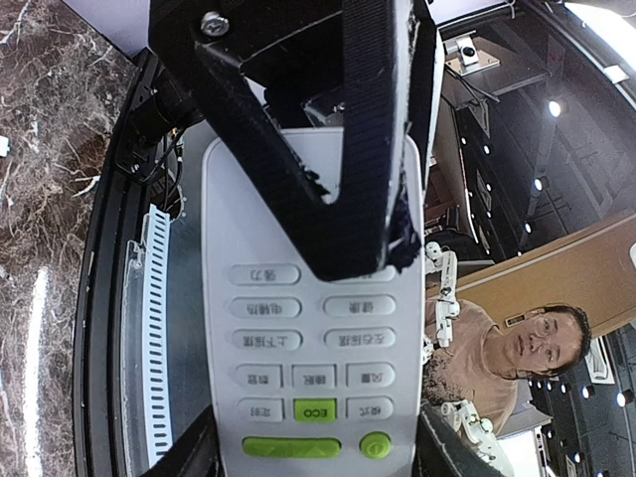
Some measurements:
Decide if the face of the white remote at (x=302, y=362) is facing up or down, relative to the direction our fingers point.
up

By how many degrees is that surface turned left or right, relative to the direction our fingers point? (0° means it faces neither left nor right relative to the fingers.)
2° right

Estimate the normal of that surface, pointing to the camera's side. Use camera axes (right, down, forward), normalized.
x=0.03, y=-0.01, z=-1.00

